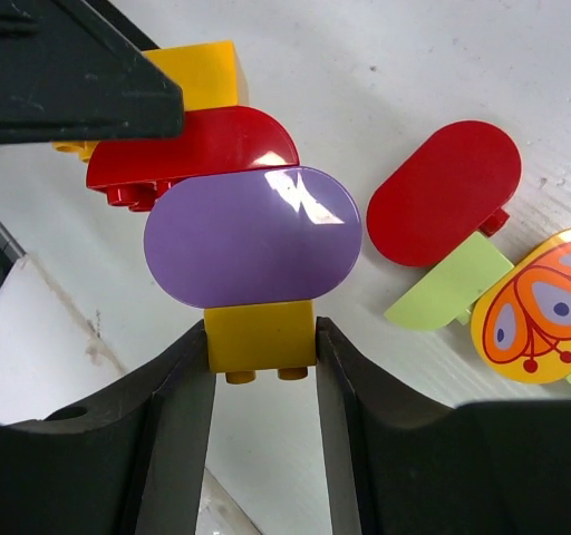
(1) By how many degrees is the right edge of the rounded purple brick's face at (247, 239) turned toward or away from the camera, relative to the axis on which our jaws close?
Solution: toward the camera by 3°
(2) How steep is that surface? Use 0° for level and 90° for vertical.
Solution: 19°
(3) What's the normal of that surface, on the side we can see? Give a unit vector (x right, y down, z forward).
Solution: (-0.05, 0.05, -1.00)
